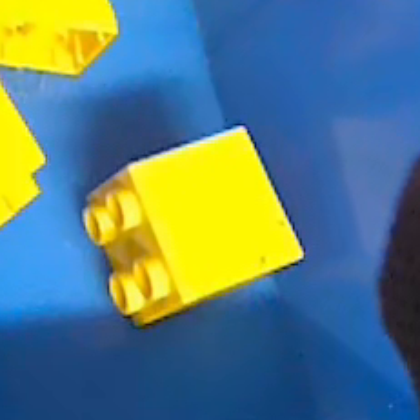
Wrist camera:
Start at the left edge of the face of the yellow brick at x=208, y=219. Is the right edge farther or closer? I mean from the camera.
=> Farther
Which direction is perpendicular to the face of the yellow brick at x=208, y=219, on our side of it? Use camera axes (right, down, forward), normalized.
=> [0.44, -0.23, -0.87]
